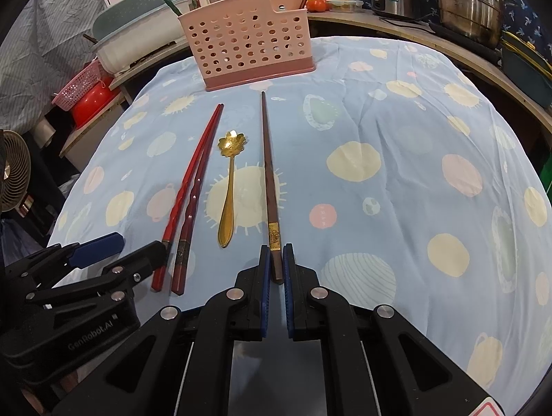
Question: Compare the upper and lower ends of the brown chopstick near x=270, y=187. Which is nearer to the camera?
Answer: the lower end

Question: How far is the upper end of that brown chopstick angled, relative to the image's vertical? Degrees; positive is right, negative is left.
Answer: -5

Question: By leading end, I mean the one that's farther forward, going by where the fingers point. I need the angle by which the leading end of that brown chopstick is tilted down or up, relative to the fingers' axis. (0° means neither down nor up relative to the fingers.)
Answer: up by 38 deg

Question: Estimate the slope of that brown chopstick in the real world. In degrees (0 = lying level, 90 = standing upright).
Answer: 1 deg

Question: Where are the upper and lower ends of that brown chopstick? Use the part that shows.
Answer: x=263, y=91 and x=278, y=284

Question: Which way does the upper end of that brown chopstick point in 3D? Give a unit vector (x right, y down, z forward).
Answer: x=-0.08, y=-0.82, z=0.57

